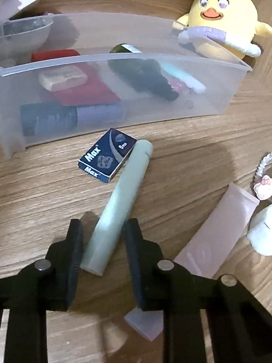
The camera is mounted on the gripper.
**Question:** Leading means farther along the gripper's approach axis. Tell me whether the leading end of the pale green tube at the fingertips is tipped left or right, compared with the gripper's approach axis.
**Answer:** right

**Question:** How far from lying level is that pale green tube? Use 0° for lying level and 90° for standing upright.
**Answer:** 1°

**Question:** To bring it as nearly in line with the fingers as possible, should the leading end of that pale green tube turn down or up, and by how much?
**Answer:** turn it 38° down

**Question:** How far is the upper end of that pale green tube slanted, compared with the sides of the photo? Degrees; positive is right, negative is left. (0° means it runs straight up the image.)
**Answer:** 24

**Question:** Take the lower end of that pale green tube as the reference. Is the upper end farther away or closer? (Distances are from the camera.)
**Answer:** farther away

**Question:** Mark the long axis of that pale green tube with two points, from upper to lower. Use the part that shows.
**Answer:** [147, 140] and [89, 272]

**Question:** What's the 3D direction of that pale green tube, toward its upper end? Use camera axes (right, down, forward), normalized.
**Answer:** [0.31, -0.76, 0.58]

